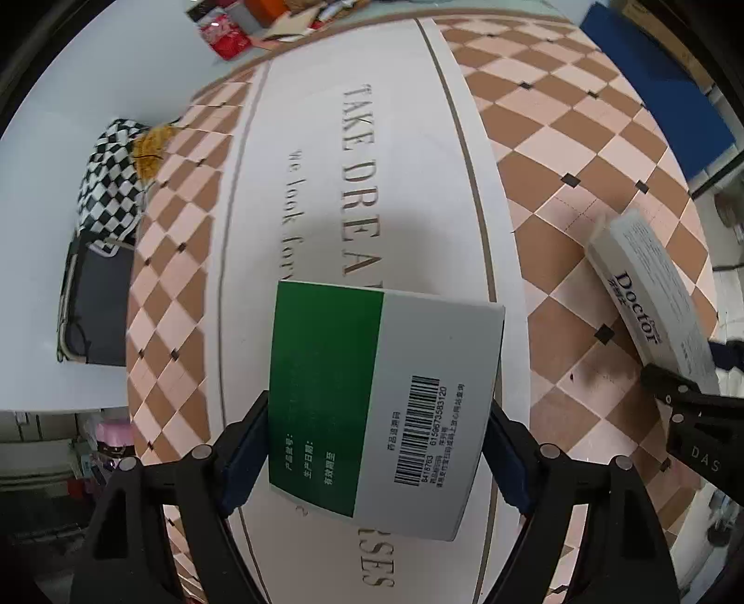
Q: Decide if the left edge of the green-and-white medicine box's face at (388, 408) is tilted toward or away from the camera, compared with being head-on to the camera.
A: Away.
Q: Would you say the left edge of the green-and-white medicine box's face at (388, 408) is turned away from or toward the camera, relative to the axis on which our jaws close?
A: Away.
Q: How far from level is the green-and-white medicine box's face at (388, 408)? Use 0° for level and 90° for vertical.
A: 2°.
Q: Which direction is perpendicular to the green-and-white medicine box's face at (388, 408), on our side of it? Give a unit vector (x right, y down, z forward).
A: [-0.25, -0.12, -0.96]
